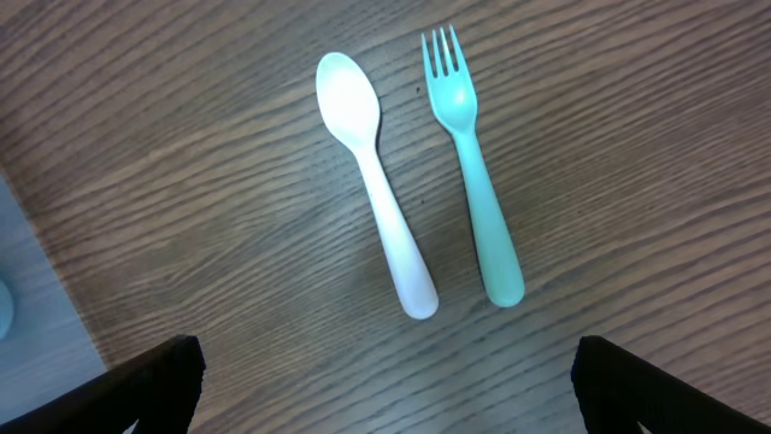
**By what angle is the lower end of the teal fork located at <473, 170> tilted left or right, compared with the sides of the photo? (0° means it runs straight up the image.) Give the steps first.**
Ends: lower <511, 306>; upper <433, 30>
Result: right by 16°

